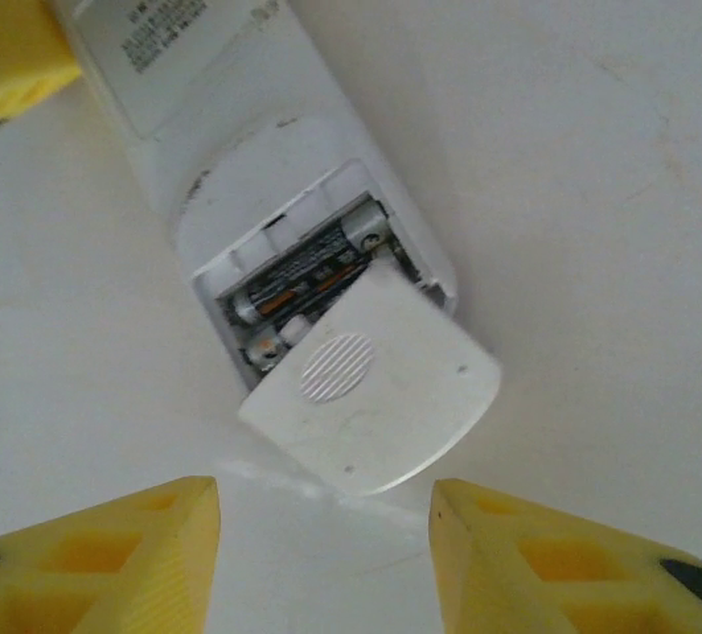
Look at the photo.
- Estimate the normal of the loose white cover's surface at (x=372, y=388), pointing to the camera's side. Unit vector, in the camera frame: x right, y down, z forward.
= [-0.19, 0.07, -0.98]
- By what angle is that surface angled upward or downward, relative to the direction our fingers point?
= up by 23 degrees
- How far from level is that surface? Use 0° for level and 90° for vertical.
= 4 degrees
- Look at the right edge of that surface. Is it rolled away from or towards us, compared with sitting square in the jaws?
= towards
